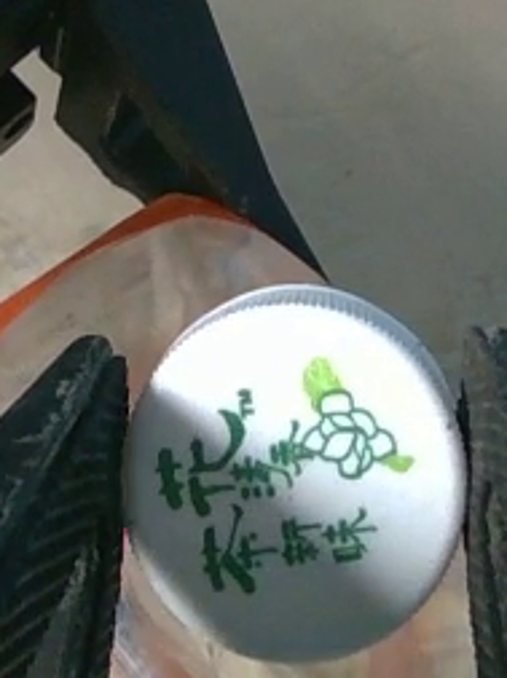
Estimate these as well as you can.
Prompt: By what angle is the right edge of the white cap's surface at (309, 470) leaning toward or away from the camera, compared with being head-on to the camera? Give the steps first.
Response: Normal (right, down, forward): [-0.06, 0.15, -0.99]
Result: 0°.

